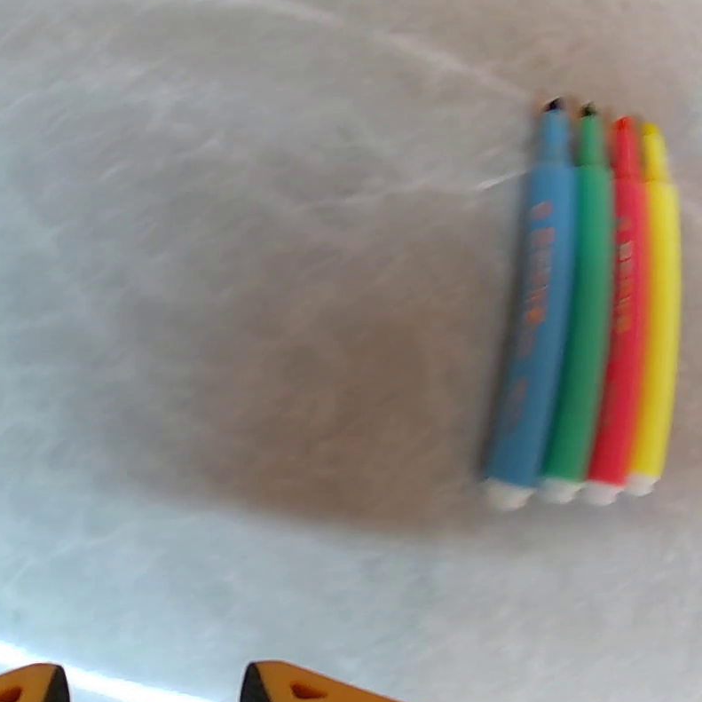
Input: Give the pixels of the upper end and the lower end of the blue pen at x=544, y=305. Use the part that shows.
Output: x=552, y=99 and x=501, y=509
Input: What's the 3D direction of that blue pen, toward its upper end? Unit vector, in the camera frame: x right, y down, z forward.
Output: [0.23, -0.97, 0.12]
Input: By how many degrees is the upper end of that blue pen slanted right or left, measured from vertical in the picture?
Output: right by 7°
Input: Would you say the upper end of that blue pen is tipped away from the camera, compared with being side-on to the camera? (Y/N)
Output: Y
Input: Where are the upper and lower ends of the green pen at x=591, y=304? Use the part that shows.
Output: x=590, y=104 and x=556, y=502
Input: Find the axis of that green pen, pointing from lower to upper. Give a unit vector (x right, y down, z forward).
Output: [0.21, -0.97, 0.12]
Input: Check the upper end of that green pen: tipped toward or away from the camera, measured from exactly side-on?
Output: away
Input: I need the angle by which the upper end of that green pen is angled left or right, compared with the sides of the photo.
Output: right by 5°
